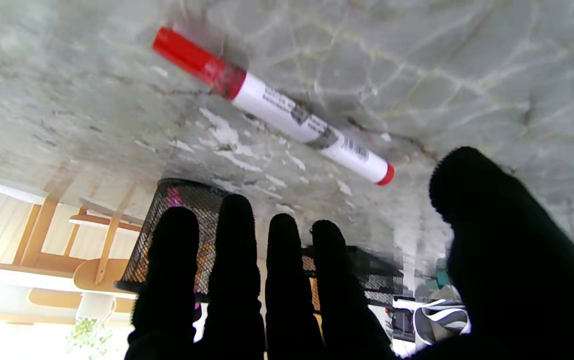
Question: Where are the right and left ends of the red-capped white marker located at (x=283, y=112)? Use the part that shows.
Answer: (x=390, y=181) and (x=158, y=32)

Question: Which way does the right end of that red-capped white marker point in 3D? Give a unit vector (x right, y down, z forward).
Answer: [0.80, 0.40, 0.45]

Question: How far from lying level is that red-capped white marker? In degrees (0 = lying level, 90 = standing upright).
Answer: 2 degrees

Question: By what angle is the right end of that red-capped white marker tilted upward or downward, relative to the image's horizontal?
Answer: 33 degrees down

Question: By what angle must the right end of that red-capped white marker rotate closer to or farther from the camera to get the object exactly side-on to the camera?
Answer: turn it 24 degrees closer to the camera

